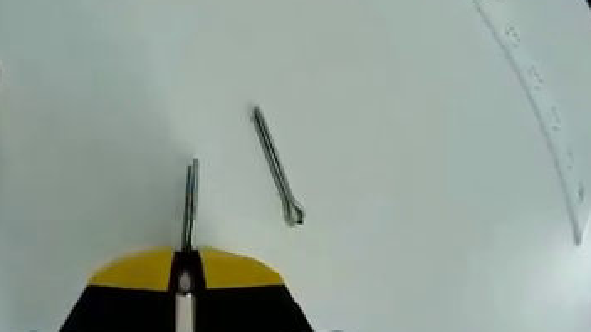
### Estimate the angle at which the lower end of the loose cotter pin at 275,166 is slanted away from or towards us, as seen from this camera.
Towards us by 5°

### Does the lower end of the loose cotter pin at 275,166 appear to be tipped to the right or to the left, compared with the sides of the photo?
To the right

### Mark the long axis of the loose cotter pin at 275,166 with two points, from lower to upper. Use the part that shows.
297,226 and 252,107

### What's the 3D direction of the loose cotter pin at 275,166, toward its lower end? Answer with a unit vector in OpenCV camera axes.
(0.37, 0.93, -0.06)

